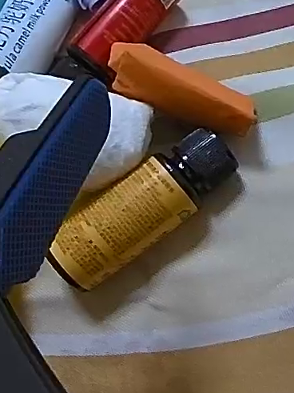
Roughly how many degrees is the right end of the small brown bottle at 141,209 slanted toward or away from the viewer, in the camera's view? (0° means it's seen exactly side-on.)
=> away from the viewer by 1°
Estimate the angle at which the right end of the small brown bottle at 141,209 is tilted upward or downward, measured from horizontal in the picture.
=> upward by 38°
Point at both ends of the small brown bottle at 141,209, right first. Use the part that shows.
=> 223,142 and 58,273
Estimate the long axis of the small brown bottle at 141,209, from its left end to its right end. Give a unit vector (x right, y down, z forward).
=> (0.77, -0.64, 0.04)
